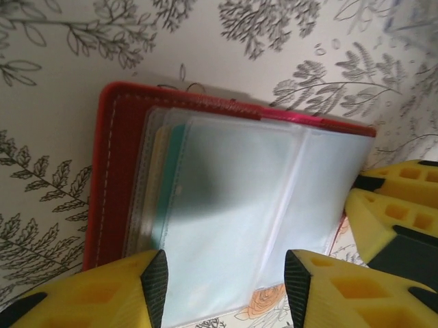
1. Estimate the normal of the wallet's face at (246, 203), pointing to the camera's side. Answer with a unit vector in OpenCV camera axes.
[0.54, 0.37, -0.76]
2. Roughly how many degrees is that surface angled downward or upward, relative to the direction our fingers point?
down by 1°
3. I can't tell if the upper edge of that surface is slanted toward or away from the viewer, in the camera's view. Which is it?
toward
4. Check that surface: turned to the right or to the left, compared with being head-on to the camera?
right
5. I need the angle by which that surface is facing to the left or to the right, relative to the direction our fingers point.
right by 33°
